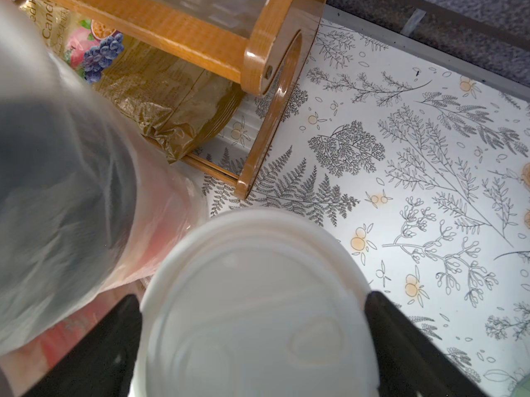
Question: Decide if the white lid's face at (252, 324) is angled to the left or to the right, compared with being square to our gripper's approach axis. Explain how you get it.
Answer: Normal (right, down, forward): x=-0.05, y=-0.11, z=-0.99
Fingers: x=-0.04, y=-0.58, z=0.81
Result: left

